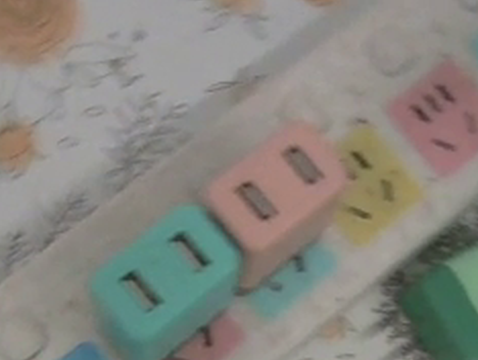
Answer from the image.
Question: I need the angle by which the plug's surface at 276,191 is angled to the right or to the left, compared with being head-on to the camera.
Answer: 10° right

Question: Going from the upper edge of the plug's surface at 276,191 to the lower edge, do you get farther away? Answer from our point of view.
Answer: No

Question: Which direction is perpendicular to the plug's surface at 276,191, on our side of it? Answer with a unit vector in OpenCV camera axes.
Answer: [0.12, -0.38, -0.92]

